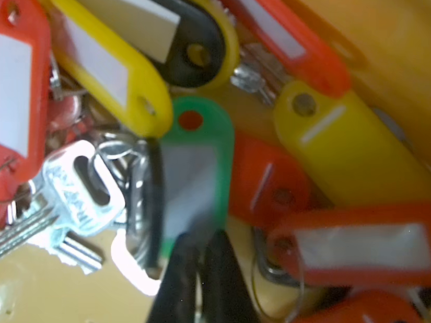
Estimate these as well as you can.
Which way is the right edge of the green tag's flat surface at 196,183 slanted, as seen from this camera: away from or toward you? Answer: Away.
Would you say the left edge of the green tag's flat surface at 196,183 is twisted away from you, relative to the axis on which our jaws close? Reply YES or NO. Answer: NO
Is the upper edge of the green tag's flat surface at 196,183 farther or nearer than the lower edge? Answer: Nearer.
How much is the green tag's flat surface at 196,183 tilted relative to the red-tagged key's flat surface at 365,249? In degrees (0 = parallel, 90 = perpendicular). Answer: 36°.
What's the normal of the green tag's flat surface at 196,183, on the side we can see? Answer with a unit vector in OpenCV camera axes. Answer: [0.24, 0.24, -0.94]
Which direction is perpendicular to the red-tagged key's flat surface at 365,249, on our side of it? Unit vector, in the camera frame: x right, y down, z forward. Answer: [-0.31, 0.48, -0.82]
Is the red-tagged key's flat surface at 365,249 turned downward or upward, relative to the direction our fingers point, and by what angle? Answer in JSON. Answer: {"direction": "up", "degrees": 14}
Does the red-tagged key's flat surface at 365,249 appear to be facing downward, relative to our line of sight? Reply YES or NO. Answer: YES
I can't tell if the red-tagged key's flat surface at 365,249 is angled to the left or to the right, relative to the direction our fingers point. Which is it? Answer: Left.
